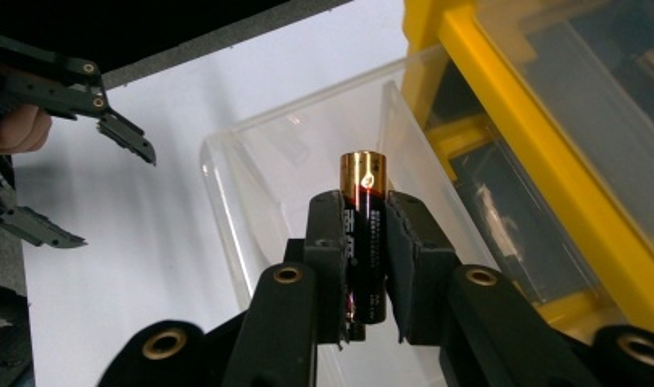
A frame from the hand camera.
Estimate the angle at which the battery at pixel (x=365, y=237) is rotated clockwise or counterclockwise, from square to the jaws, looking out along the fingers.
0°
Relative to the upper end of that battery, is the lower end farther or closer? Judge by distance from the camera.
closer
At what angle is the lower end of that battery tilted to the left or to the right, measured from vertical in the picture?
right by 1°
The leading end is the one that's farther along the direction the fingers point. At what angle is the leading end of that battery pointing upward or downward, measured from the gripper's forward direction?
up by 56°
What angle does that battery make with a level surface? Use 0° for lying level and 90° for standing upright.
6°
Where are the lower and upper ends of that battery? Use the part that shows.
(x=367, y=328) and (x=363, y=150)
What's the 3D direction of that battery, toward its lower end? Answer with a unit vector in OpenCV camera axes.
[0.00, 0.96, -0.28]
